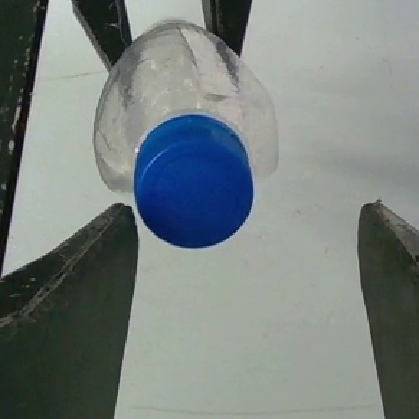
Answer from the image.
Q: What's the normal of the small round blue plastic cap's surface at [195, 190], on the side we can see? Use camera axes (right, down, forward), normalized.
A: (0.07, 0.38, -0.92)
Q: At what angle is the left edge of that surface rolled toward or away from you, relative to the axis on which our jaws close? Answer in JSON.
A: {"direction": "toward", "degrees": 8}
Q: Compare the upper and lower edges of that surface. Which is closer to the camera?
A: The upper edge
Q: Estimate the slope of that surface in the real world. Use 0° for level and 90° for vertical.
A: 38 degrees
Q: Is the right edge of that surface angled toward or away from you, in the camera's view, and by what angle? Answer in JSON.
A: {"direction": "away", "degrees": 3}
